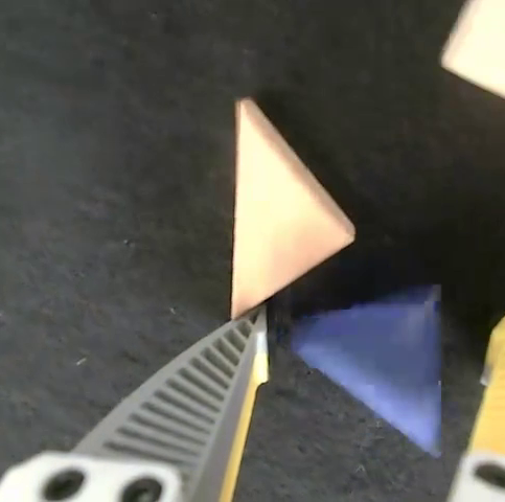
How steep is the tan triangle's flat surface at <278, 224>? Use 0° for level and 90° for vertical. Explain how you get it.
Normal (right, down, forward): [-0.25, 0.42, -0.87]
Up: [-0.12, 0.43, -0.89]
Result: 7°
